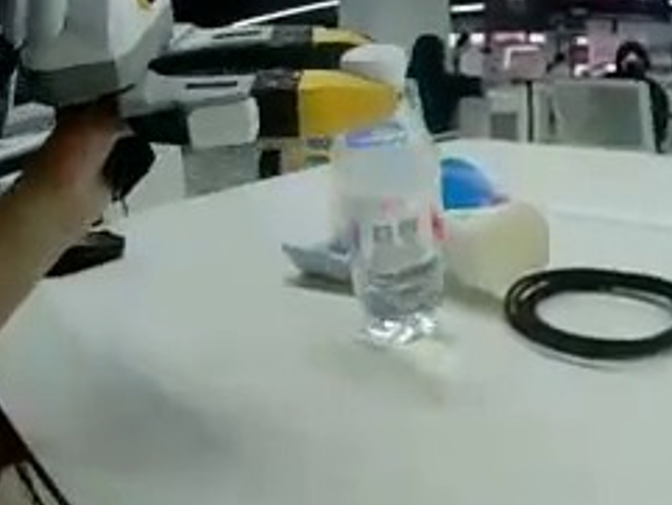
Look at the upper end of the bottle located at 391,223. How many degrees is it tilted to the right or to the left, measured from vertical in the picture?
left by 6°
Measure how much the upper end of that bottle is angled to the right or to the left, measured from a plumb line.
left by 3°
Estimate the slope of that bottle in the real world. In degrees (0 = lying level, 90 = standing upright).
83°
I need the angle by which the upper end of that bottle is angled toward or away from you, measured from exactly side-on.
toward by 21°
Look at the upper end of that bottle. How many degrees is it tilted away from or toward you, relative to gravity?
toward by 6°
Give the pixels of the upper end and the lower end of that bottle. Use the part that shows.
379,104 and 406,341
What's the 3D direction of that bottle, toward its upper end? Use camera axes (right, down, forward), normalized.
[-0.15, -0.91, -0.38]
